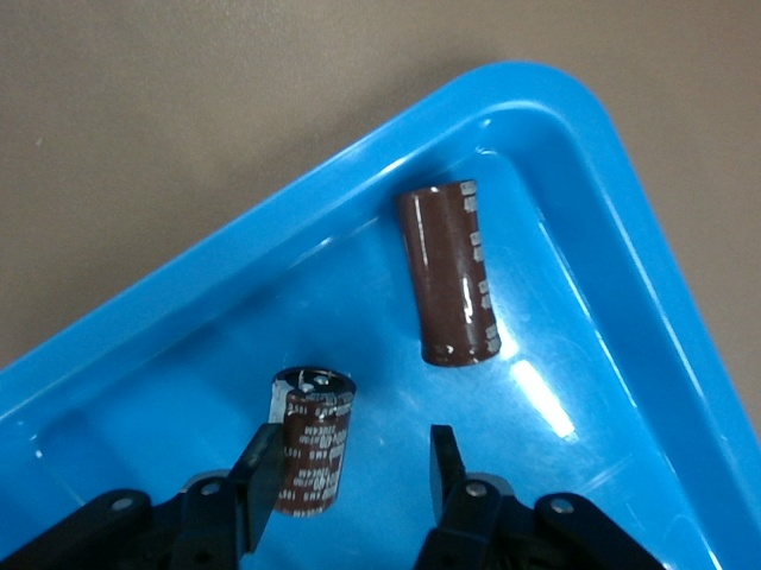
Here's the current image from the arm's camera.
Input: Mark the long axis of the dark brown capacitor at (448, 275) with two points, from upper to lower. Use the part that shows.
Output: (431, 186) and (466, 364)
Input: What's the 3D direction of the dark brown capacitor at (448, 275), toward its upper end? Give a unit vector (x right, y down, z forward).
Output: (-0.22, -0.95, -0.20)
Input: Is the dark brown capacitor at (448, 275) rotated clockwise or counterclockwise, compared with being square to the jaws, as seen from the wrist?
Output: counterclockwise
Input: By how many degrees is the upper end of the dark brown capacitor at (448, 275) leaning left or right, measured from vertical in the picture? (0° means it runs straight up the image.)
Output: 11 degrees left
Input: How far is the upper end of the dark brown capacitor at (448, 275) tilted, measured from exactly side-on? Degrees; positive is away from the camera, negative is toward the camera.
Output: -13
